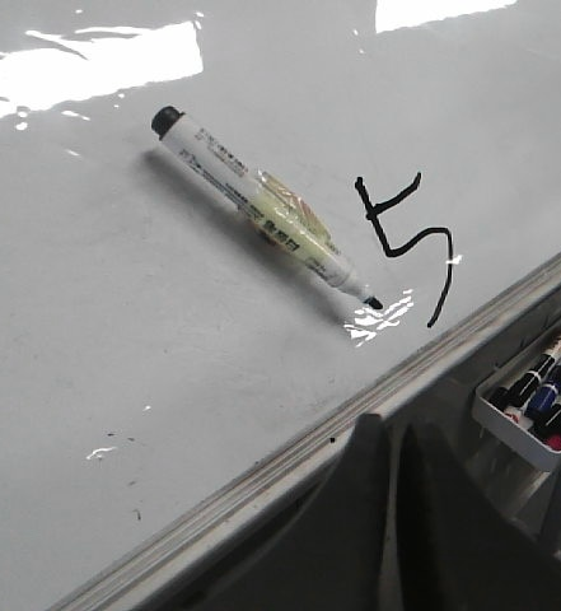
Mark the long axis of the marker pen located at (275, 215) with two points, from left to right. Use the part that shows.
(157, 113) and (381, 307)

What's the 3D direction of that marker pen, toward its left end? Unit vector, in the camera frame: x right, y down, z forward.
[-0.75, -0.61, -0.25]

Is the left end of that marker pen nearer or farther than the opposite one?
Nearer.

